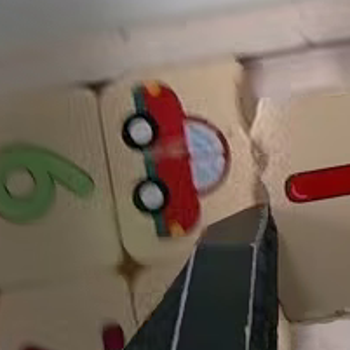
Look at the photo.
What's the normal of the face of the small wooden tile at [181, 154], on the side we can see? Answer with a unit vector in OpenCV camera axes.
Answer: [-0.21, 0.00, -0.98]
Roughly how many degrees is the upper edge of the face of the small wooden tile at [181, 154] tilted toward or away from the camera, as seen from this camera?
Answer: 2 degrees away
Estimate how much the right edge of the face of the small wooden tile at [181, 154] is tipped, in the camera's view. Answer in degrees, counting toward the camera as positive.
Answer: 12
